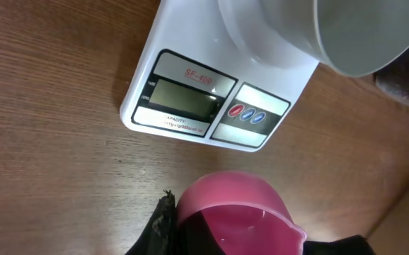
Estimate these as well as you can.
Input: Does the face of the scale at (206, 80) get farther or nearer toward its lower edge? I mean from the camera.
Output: farther
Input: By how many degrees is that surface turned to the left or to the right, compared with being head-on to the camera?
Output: right by 30°
